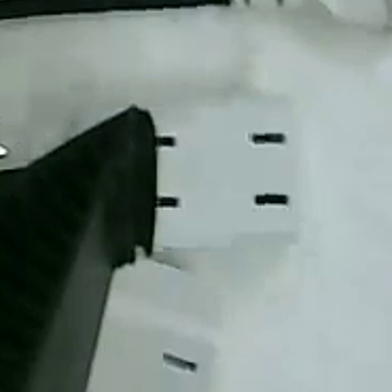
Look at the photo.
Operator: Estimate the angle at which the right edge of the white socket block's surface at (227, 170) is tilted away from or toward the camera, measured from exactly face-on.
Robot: 0°
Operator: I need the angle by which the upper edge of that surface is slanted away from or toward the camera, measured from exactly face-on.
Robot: away from the camera by 3°
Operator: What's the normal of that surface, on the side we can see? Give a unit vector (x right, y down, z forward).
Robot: [-0.02, -0.03, -1.00]
